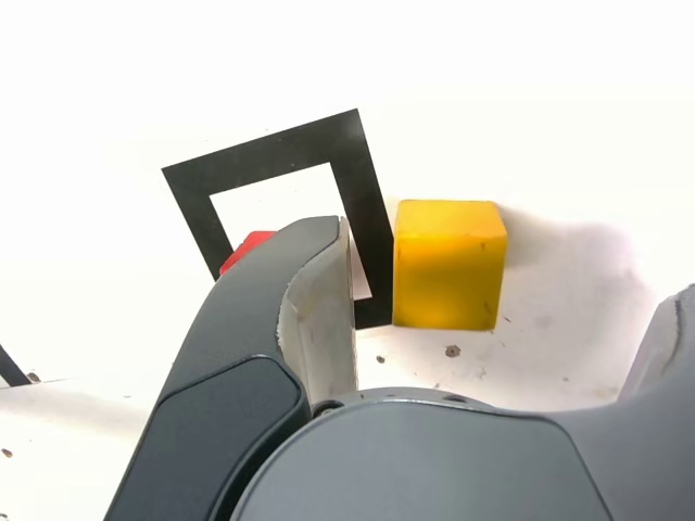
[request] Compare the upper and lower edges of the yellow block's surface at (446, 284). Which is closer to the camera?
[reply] Upper
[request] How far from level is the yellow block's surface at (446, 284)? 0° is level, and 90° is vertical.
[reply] 1 degree
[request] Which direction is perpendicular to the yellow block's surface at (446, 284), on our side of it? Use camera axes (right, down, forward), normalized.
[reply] [-0.17, 0.44, -0.88]
